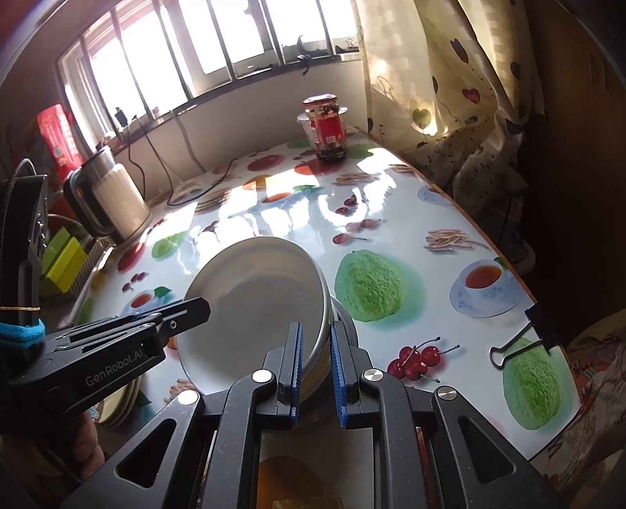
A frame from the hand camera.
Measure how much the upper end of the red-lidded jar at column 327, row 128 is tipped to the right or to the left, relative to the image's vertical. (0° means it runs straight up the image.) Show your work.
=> Ends: upper column 319, row 95; lower column 334, row 161
Result: 13° left
